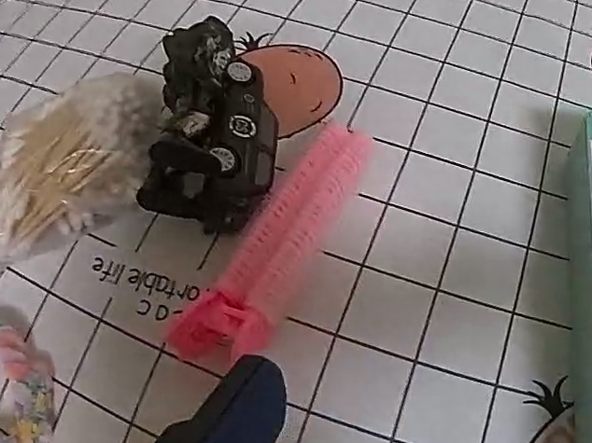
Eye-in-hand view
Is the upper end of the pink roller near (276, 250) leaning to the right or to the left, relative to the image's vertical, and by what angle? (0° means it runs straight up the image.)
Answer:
right by 32 deg
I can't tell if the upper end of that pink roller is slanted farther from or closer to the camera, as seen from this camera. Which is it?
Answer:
farther
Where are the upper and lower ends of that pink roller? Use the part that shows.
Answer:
(358, 128) and (201, 374)
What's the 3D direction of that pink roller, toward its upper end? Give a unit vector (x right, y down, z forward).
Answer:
[0.51, -0.76, 0.41]
